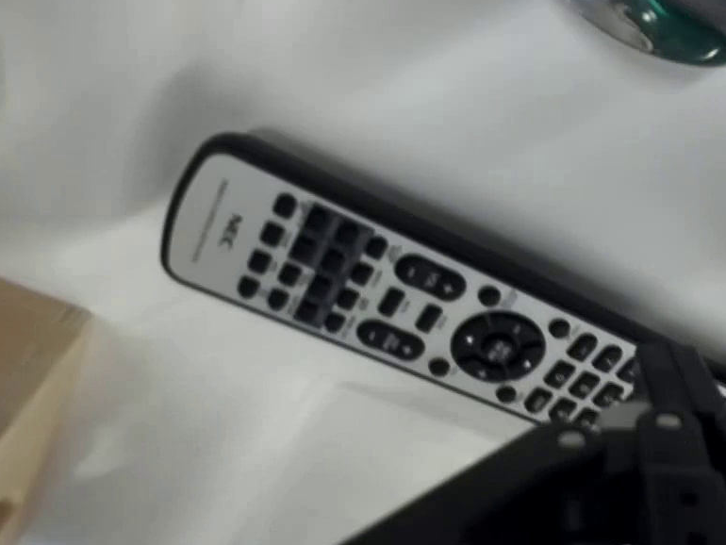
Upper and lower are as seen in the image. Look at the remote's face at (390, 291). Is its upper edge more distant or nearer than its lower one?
nearer
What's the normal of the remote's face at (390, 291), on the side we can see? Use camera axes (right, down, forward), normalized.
(-0.13, 0.53, -0.84)
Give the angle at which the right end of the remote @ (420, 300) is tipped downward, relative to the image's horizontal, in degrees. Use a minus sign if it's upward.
23
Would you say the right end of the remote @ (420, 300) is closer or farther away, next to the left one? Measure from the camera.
farther away
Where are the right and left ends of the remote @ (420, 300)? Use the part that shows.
(638, 395) and (174, 193)
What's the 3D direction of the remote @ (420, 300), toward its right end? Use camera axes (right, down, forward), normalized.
(0.91, 0.40, 0.11)
